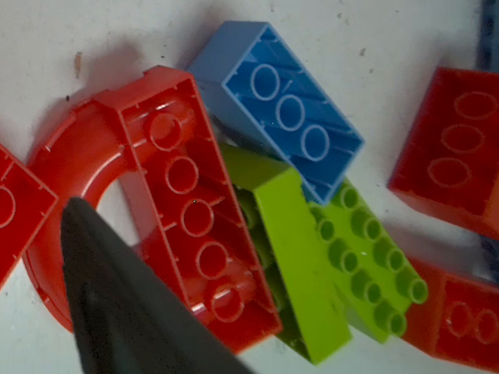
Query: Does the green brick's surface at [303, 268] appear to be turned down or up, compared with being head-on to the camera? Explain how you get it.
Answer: Normal (right, down, forward): (0.71, 0.25, -0.66)
Result: Down.
